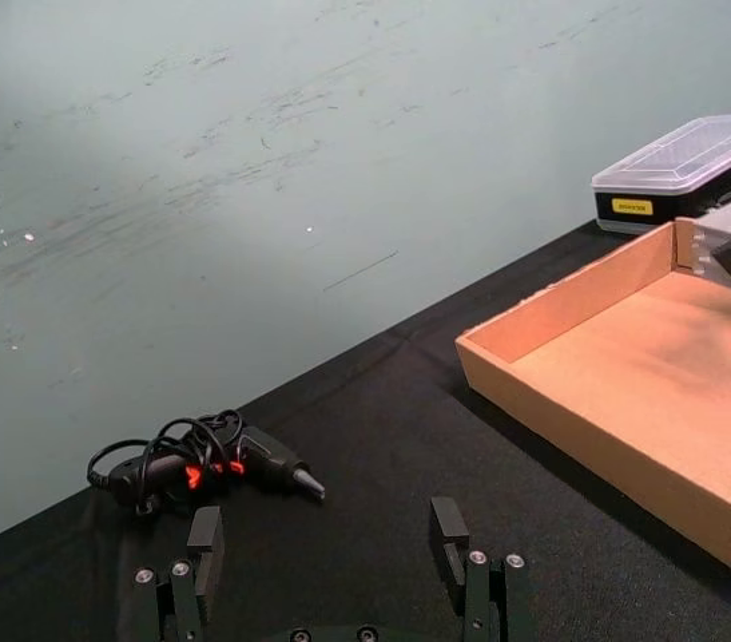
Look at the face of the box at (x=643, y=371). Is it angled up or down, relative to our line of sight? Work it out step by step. Normal (right, down, forward): x=-0.30, y=-0.85, z=-0.43
Result: Up
